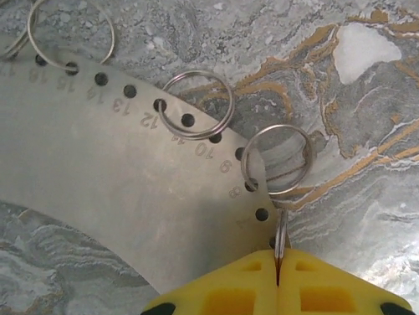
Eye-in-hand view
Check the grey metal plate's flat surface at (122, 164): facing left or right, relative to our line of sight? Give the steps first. Normal (right, down, forward): x=-0.18, y=0.07, z=-0.98
Result: left
